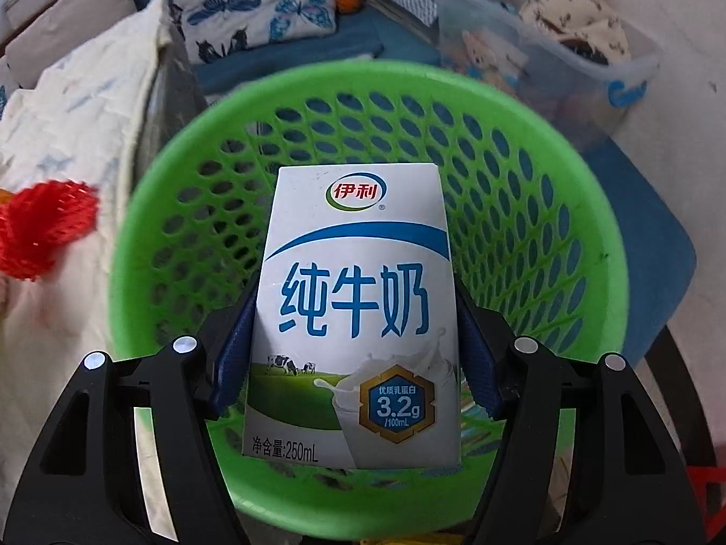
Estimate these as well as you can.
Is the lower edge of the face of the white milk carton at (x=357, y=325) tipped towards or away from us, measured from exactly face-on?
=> towards
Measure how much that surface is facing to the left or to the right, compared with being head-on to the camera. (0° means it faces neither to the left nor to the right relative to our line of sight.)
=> 4 degrees left
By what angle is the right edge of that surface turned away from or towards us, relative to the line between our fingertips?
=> 5 degrees towards
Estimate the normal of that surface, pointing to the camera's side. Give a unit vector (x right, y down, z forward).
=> (-0.06, -0.34, -0.94)
